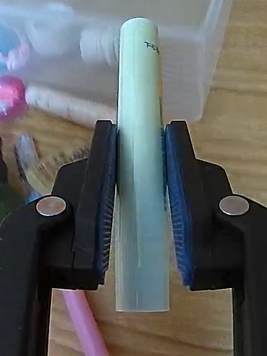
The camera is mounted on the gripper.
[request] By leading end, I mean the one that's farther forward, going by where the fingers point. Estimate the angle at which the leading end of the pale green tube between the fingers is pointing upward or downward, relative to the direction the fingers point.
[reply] up by 35 deg
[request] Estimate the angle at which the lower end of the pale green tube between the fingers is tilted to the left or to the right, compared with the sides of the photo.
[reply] right by 1 deg
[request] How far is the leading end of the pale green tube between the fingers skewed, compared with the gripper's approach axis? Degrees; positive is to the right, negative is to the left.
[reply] -1
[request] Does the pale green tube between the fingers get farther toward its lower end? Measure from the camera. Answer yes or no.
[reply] no
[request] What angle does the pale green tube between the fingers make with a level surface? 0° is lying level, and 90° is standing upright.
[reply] 10 deg
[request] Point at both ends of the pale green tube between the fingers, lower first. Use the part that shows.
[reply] [144, 313] and [137, 17]
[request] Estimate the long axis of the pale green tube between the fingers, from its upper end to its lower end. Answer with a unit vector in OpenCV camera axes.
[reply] [0.01, 0.95, -0.33]
